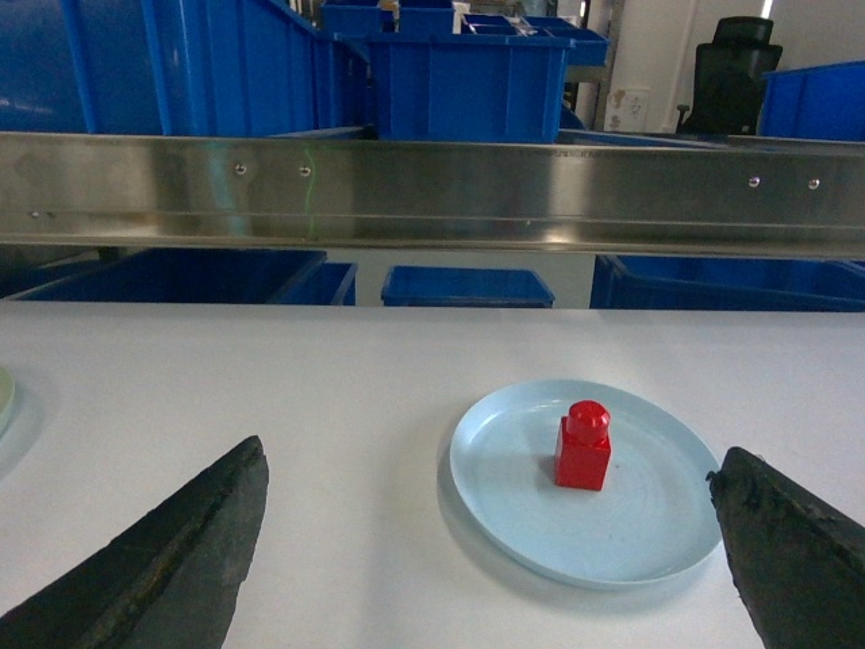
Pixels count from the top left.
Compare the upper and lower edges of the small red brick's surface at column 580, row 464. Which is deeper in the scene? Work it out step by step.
Normal (right, down, forward): [-0.21, 0.45, -0.87]
Result: lower

